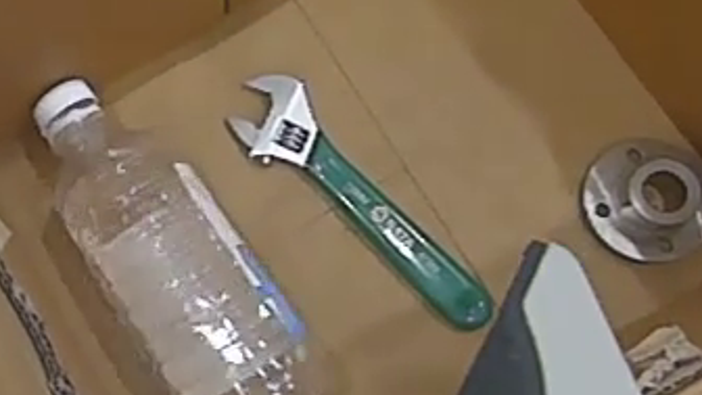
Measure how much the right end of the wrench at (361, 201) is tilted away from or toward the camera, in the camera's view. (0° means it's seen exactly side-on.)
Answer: toward by 4°
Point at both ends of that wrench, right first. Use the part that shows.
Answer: (486, 324) and (242, 87)
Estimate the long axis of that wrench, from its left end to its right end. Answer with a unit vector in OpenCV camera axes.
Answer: (0.70, 0.71, -0.08)
